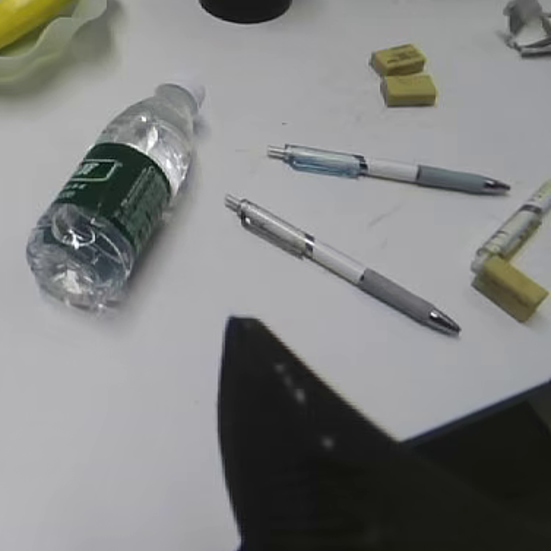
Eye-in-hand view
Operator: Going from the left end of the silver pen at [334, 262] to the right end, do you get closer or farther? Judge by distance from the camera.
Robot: Closer
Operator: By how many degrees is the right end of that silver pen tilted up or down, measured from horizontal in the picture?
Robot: 29° down
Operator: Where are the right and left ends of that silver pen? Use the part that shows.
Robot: [459, 331] and [223, 201]
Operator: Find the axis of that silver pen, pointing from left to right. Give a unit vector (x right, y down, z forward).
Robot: [0.84, 0.50, -0.23]
